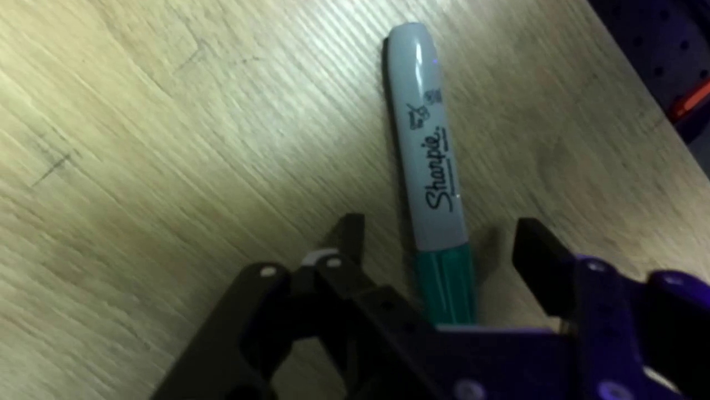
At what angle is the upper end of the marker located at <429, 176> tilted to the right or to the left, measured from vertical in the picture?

9° left

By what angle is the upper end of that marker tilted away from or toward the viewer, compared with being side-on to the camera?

6° toward

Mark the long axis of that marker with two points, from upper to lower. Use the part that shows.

<404, 24> and <453, 325>

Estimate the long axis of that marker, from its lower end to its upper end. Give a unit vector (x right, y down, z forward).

(-0.18, -0.98, -0.11)

